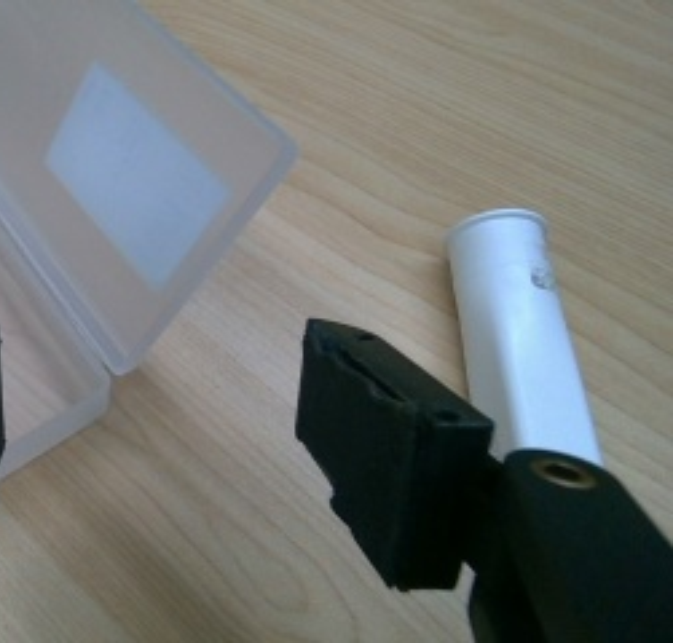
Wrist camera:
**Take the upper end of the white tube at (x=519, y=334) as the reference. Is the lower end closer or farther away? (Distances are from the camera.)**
Closer

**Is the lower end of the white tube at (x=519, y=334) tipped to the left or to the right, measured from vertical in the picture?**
To the right

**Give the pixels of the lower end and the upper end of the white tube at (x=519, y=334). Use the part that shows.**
(x=549, y=464) and (x=490, y=211)

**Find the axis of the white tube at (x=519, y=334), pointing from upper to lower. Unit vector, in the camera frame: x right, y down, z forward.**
x=0.07, y=0.90, z=-0.42

